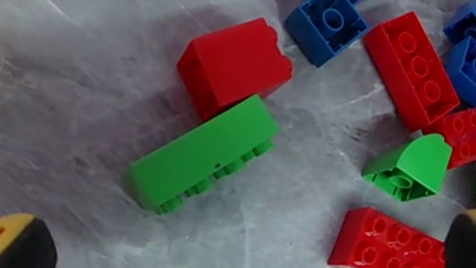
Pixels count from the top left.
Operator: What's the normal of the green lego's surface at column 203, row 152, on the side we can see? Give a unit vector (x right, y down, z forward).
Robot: [0.34, -0.18, -0.92]
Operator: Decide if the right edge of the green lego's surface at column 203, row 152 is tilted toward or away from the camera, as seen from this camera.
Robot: away
